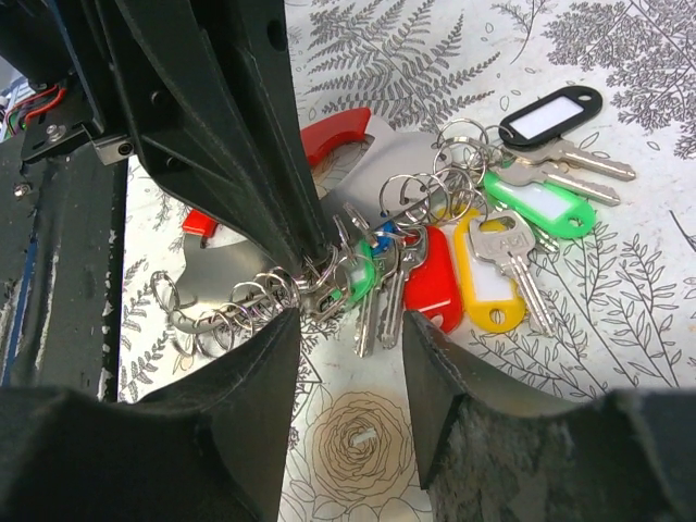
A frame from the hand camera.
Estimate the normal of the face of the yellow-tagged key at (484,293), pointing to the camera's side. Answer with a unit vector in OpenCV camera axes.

[-0.07, -0.47, -0.88]

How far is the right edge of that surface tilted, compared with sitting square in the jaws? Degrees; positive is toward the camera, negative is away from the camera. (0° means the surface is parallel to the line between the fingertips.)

3

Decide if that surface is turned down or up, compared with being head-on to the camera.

Up.

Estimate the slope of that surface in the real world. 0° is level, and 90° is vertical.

14 deg.

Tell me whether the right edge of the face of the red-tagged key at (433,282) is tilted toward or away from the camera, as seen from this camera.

Toward.

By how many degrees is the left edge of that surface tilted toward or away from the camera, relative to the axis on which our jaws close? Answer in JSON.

{"direction": "away", "degrees": 25}

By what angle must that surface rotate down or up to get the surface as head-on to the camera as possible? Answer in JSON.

{"turn": "down", "degrees": 22}

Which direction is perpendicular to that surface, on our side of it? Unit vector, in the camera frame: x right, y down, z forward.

[-0.44, -0.41, -0.80]

